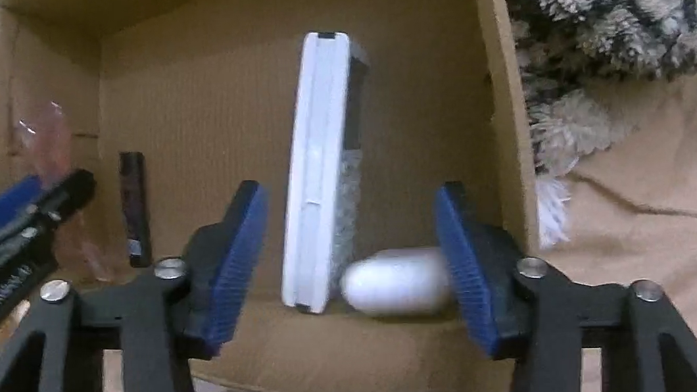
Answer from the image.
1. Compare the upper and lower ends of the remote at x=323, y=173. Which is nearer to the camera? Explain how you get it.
Ends: upper x=336, y=31; lower x=313, y=313
Axis, lower to upper (right, down, forward): (0.09, -0.98, -0.18)
Result: Upper
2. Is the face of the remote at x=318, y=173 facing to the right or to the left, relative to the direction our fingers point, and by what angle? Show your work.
Normal (right, down, forward): (-0.28, 0.14, -0.95)
Fingers: (0.01, -0.50, 0.87)
Result: 17° left
